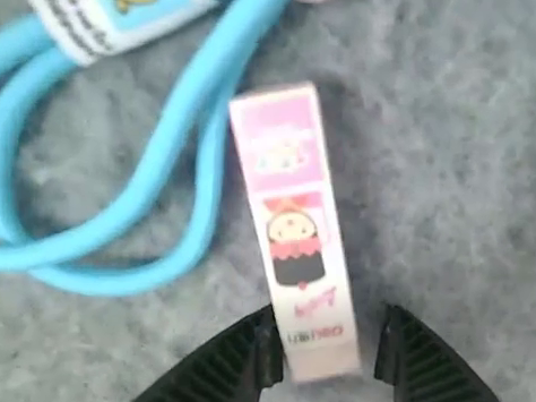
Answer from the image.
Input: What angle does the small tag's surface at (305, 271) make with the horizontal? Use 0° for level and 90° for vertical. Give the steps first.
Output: Normal (right, down, forward): (-0.06, 0.34, -0.94)
Up: (-0.06, 0.30, -0.95)
Result: 3 degrees
